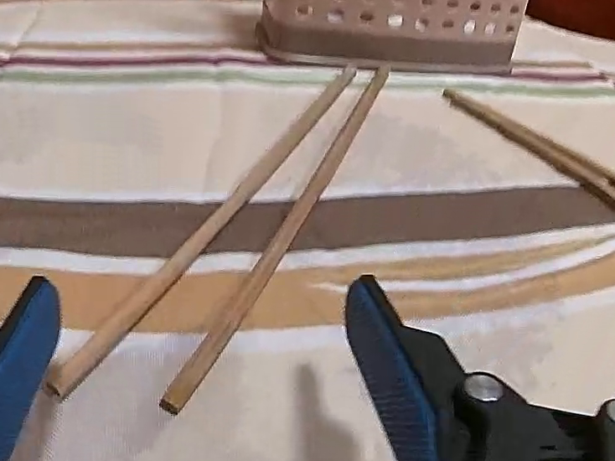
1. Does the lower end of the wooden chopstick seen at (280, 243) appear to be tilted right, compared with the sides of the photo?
No.
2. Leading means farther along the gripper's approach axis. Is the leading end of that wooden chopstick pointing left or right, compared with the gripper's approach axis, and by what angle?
Right by 32°.
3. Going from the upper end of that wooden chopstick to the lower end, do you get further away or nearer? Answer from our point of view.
Nearer.
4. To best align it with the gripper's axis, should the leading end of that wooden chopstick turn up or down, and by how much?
Turn it down by 21°.
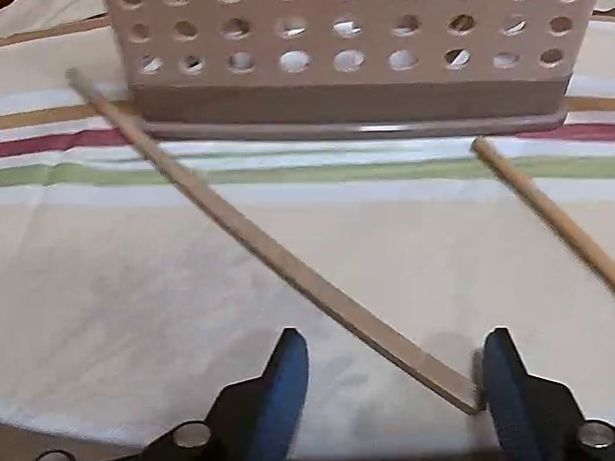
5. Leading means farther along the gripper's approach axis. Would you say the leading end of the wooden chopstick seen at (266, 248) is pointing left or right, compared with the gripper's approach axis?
Left.
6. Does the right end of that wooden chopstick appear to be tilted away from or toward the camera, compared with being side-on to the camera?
Toward the camera.
